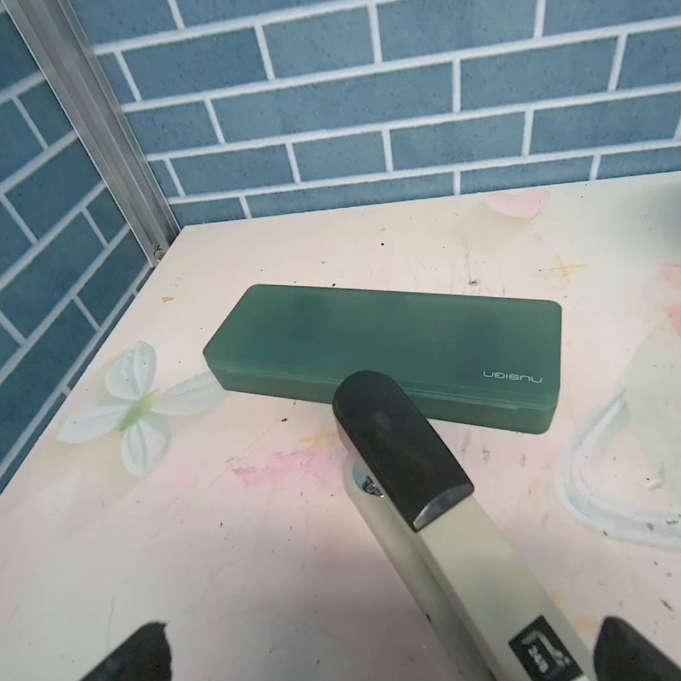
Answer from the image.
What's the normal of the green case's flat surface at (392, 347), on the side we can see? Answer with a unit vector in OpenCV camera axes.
[-0.21, -0.71, -0.67]
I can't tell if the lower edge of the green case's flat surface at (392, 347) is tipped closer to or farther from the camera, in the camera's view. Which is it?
closer to the camera
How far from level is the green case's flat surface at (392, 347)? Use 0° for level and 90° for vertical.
2 deg
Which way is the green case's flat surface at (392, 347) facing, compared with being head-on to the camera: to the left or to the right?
to the left
